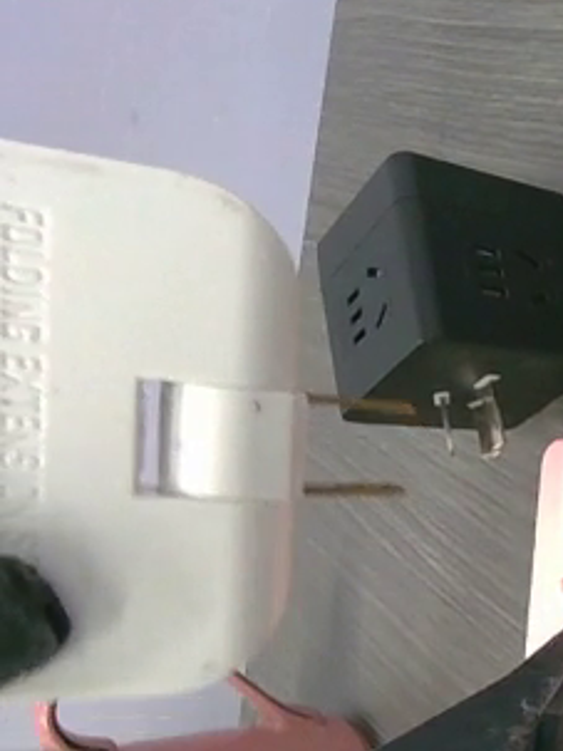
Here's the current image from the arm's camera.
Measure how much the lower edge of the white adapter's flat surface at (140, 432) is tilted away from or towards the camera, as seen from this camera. away from the camera by 6°
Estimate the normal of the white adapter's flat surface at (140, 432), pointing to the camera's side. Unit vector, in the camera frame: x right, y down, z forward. (-0.01, 0.05, -1.00)
